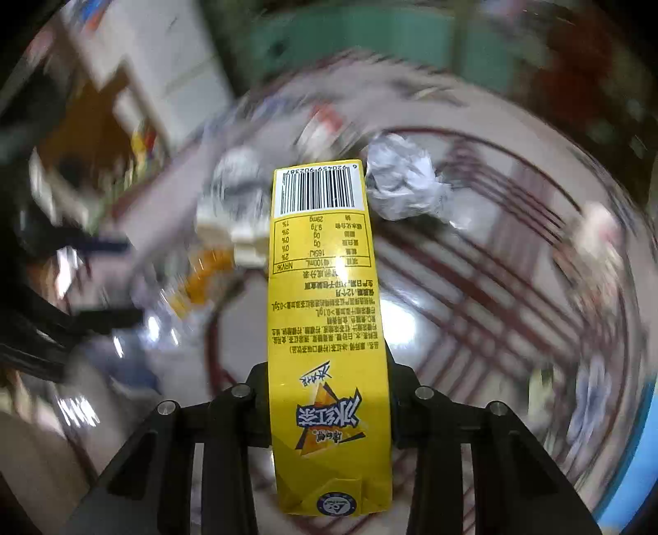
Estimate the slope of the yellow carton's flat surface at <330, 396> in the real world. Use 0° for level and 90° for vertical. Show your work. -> Normal (right, down, forward): [-0.04, -0.41, -0.91]
Up: [-0.12, -0.44, -0.89]
Result: 5 degrees.
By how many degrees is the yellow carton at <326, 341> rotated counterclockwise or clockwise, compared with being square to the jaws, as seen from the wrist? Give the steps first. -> Ends: upper <320, 159>; lower <333, 518>
Axis, lower to upper (right, down, forward): [-0.04, -0.92, 0.39]
Fingers: [0.00, -0.22, 0.98]
Result: Counterclockwise by 3 degrees.
